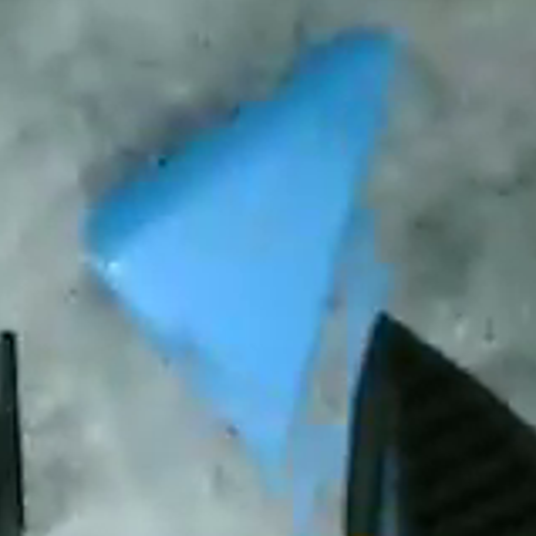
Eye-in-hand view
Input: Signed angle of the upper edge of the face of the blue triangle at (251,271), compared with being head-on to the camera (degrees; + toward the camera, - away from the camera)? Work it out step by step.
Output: Normal (right, down, forward): x=0.14, y=0.48, z=-0.87
Result: 29
